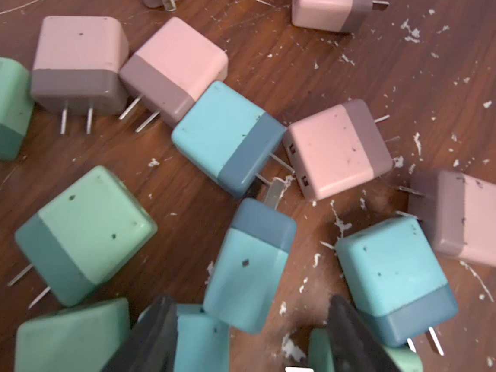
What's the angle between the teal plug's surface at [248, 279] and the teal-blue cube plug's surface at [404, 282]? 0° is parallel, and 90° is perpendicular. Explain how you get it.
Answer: Normal (right, down, forward): (0.08, -0.08, -0.99)
Other normal: (0.09, -0.15, -0.98)
Result: 4 degrees
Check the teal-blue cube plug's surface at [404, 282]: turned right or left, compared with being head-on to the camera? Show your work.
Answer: Normal (right, down, forward): (0.09, -0.15, -0.98)
Result: Right
